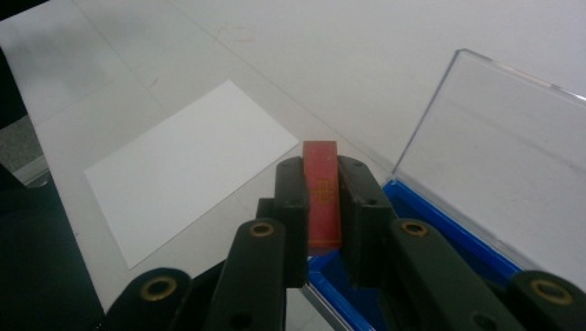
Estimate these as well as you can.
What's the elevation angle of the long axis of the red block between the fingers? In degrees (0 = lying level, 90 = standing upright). 5°
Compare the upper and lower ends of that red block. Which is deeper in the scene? upper
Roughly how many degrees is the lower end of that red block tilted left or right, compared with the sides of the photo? right by 3°
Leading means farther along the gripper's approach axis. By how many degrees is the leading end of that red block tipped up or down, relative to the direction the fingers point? up by 45°
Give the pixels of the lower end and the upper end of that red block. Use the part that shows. (326, 254) and (320, 140)
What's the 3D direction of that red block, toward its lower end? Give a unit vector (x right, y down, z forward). x=0.00, y=0.89, z=-0.46
